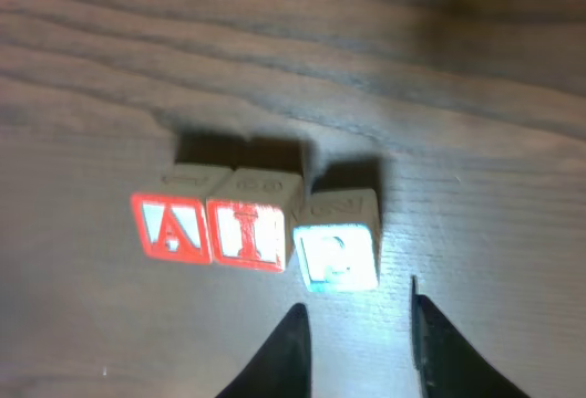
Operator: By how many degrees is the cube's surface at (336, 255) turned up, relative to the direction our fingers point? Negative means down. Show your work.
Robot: Normal (right, down, forward): x=-0.25, y=0.47, z=-0.84
Fingers: x=0.15, y=-0.42, z=0.90
Result: -4
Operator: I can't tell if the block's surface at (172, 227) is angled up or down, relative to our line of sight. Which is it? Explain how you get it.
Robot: Normal (right, down, forward): x=-0.29, y=0.44, z=-0.85
Result: Down.
